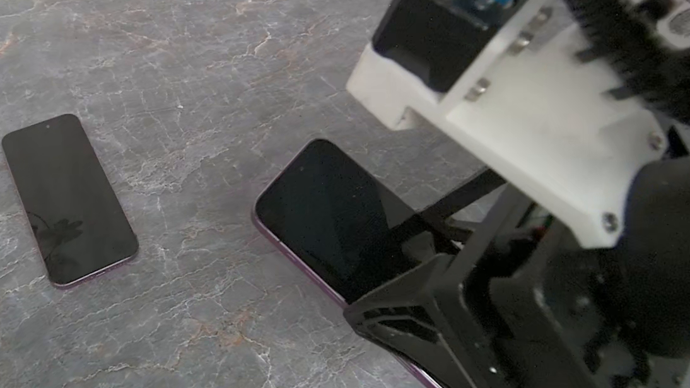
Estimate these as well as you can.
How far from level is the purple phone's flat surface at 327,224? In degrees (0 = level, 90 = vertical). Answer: 10 degrees
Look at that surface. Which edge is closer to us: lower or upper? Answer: Lower
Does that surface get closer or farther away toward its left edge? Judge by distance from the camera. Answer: Closer
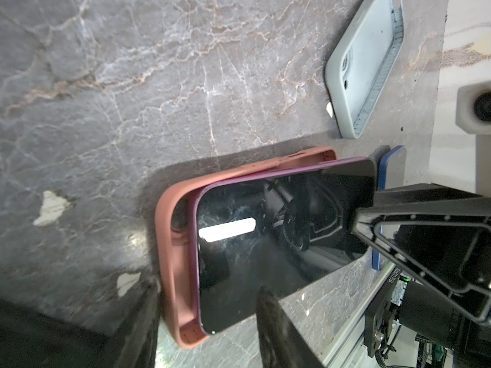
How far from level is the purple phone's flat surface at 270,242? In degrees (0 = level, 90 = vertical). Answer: 7 degrees
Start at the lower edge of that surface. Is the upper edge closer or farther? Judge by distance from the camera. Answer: Closer
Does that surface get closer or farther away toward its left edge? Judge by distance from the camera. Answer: Closer
